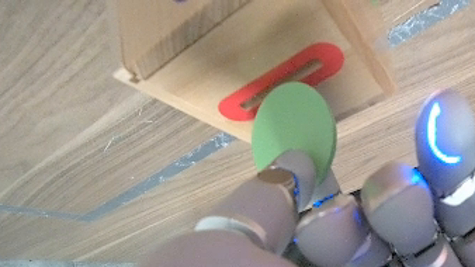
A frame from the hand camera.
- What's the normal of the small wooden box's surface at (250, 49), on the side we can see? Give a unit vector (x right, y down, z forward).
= x=0.08, y=0.85, z=-0.53
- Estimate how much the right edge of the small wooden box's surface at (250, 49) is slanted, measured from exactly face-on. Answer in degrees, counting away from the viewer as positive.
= 6
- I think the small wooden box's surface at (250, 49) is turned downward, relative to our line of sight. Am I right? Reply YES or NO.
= YES
